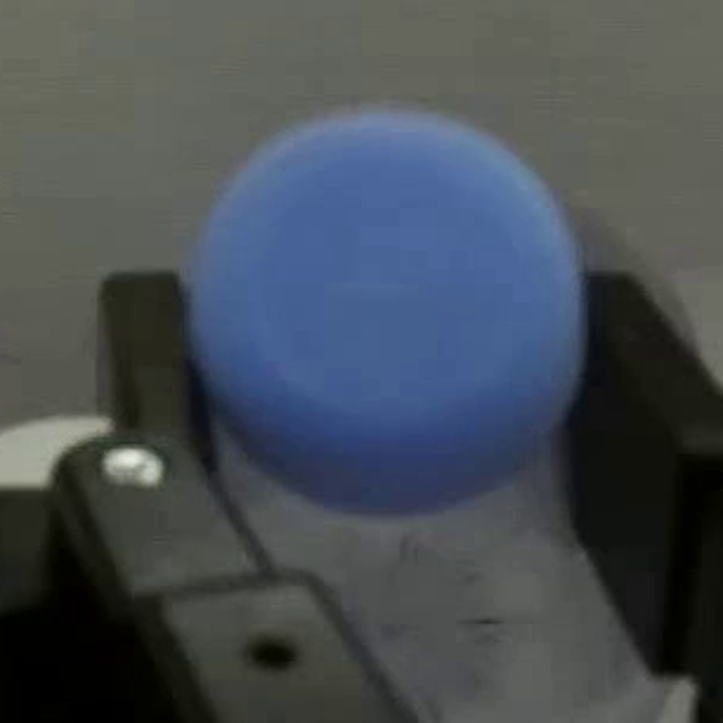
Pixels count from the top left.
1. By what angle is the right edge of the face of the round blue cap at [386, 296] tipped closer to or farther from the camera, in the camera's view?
Farther by 6°.
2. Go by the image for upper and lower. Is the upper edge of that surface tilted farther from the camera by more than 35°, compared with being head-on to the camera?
No.
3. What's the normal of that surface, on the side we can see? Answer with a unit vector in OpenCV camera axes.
[0.08, -0.31, -0.95]
